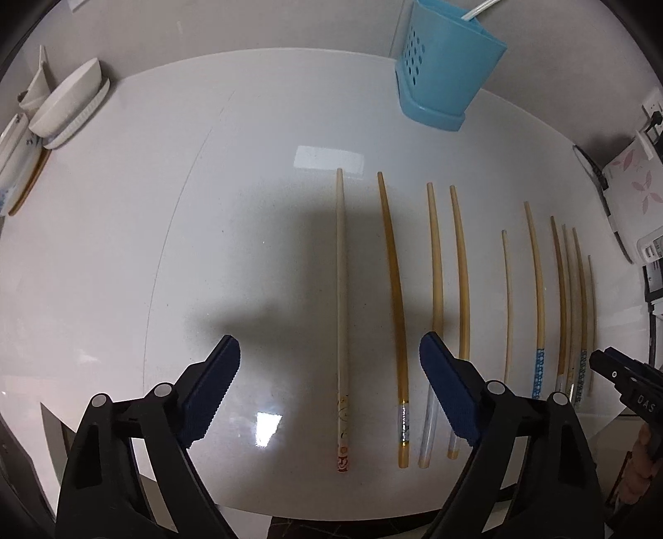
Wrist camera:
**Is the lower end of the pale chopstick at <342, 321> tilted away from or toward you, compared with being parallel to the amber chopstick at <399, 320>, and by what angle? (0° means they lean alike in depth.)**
0°

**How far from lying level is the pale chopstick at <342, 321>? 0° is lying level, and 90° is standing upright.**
0°

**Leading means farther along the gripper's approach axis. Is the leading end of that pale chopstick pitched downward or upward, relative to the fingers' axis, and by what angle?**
up by 59°

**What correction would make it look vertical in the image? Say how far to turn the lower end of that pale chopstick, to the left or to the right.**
turn it left by 1°

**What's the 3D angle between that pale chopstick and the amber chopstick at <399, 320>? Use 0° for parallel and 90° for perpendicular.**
3°

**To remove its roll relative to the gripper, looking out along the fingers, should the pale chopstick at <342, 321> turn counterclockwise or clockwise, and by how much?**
0°

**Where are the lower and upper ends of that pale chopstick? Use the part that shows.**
<342, 472> and <339, 168>

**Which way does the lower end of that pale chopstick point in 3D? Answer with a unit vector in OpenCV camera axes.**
x=0.01, y=0.96, z=-0.28

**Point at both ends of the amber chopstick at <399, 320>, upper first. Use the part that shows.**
<378, 171> and <402, 468>

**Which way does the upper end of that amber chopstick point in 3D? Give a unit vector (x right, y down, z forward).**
x=-0.05, y=-0.96, z=0.27

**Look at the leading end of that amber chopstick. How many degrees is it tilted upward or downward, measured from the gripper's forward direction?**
up by 60°

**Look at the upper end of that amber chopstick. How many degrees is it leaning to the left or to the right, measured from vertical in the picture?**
left by 5°

